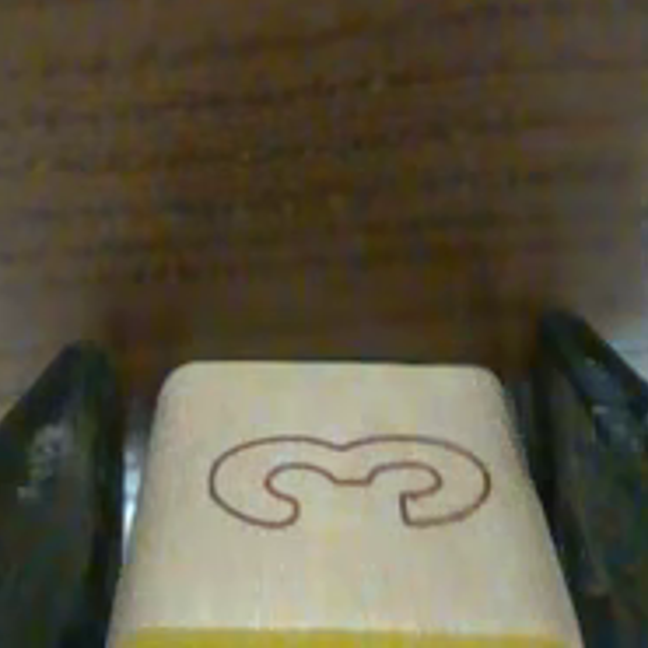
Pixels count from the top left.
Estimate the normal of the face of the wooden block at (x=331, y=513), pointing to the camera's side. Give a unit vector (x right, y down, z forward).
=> [0.02, -0.83, -0.55]
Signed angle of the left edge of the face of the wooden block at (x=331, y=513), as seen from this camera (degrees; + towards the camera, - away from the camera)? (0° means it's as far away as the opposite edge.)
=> 2
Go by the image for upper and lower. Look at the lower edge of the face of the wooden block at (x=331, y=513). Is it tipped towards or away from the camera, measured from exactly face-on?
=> Towards the camera.
